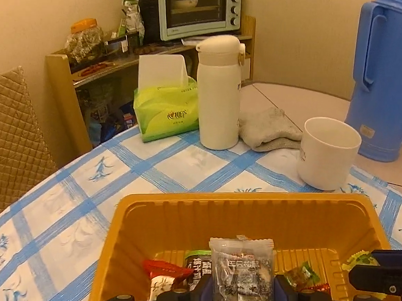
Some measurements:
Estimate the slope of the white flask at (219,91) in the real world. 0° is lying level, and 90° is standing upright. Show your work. Ends: upper (221,35); lower (219,149)
Axis, lower to upper (right, down, forward): [-0.05, -0.83, -0.55]
Up: [-0.07, -0.83, -0.56]
Result: 89°
